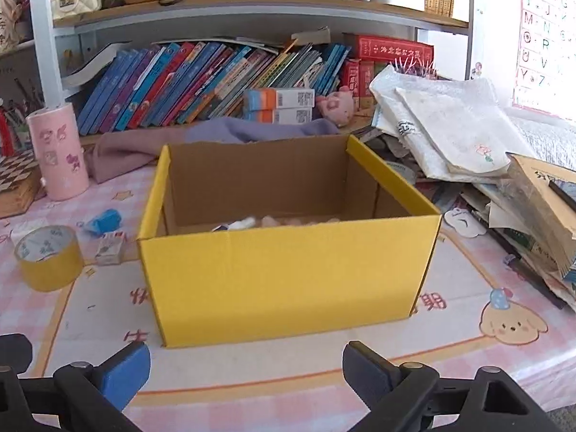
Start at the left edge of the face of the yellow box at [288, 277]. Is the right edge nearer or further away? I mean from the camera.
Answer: Further away
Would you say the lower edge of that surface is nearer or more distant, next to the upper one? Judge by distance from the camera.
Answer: More distant
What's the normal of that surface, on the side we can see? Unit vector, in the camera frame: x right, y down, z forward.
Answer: x=0.21, y=0.51, z=-0.84
